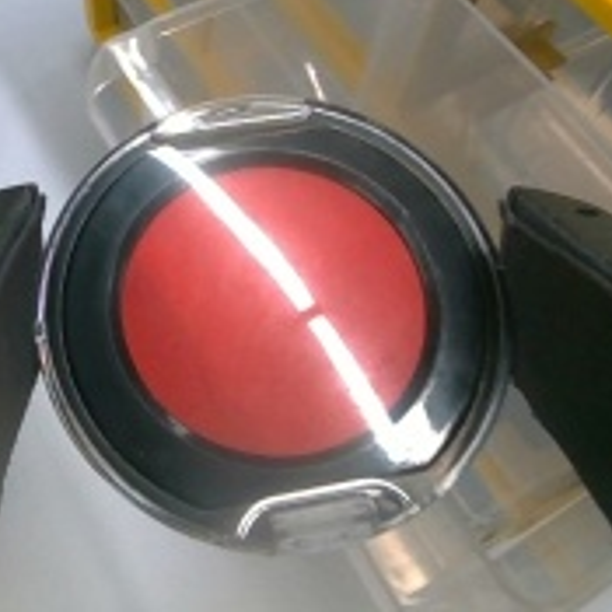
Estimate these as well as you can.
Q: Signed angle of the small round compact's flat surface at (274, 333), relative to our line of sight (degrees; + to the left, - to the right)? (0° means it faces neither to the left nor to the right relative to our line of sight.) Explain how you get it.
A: Normal (right, down, forward): (0.11, -0.09, -0.99)
Result: -4
